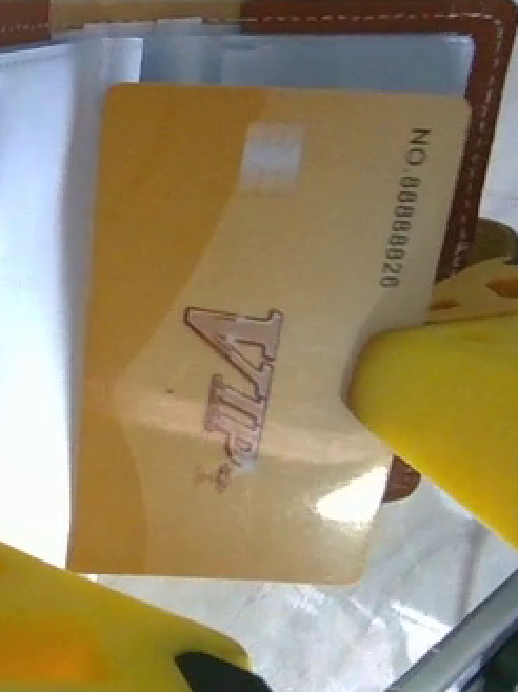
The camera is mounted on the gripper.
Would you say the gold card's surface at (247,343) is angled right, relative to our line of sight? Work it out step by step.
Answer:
Normal (right, down, forward): x=0.36, y=0.37, z=-0.86
Result: Yes
